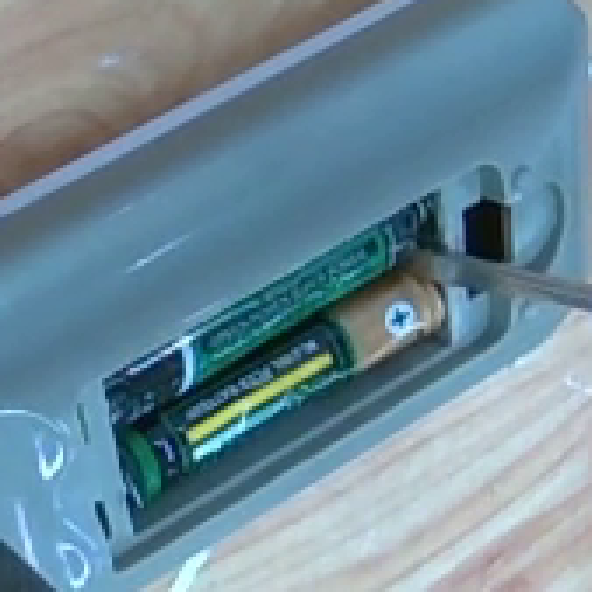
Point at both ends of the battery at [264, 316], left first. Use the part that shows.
[107, 408] and [432, 218]

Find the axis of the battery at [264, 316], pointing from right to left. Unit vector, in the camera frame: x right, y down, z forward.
(-0.73, 0.45, -0.52)

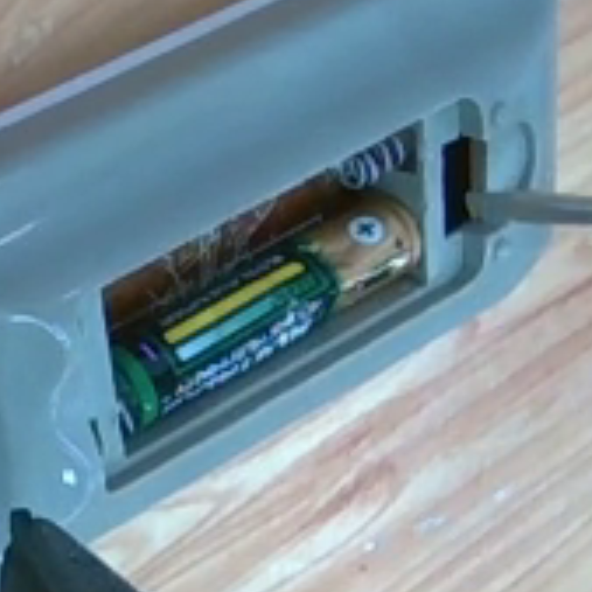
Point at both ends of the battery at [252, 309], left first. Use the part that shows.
[100, 397] and [412, 216]

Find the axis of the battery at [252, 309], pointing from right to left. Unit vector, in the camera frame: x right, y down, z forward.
(-0.68, 0.41, -0.61)

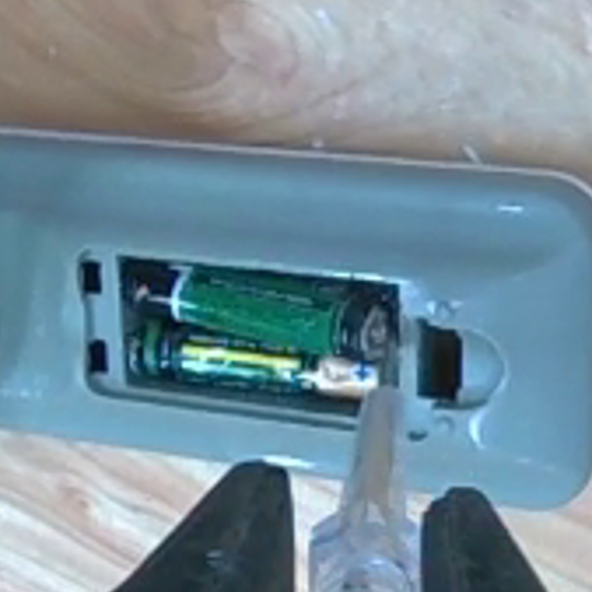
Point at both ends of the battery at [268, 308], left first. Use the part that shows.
[139, 289] and [395, 328]

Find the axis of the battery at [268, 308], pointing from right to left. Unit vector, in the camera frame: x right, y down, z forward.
(-0.92, -0.14, 0.37)

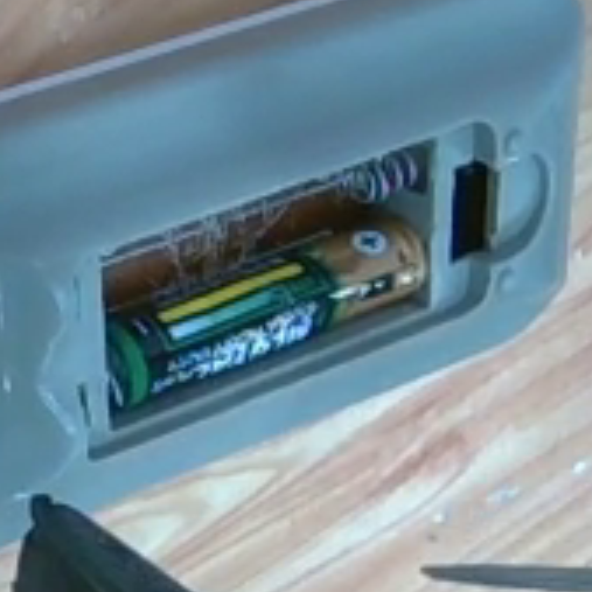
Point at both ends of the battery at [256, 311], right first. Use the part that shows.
[424, 248] and [98, 371]

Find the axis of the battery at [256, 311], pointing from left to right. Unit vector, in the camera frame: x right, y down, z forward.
(0.74, -0.29, 0.61)

